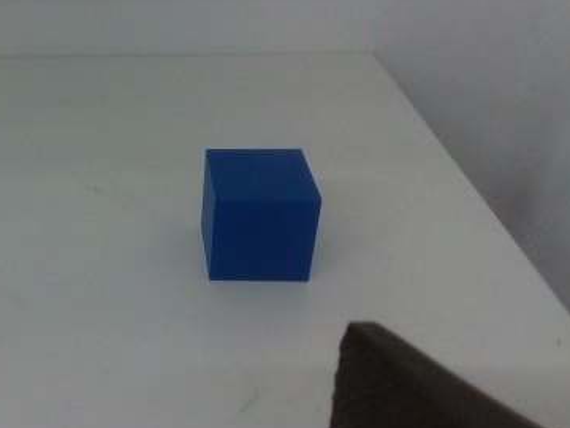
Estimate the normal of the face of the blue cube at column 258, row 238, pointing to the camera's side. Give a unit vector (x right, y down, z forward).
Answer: (0.16, 0.60, -0.78)
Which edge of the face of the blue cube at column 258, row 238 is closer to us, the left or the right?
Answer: left
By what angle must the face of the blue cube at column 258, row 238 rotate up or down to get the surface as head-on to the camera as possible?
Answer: turn it up by 39 degrees
